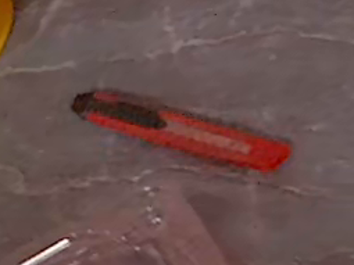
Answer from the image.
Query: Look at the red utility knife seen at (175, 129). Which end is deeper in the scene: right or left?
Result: The left end.
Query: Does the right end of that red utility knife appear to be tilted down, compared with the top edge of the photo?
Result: Yes.
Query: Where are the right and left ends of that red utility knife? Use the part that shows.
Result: (288, 162) and (73, 99)
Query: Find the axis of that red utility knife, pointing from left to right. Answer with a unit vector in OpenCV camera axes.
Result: x=0.85, y=0.25, z=-0.47
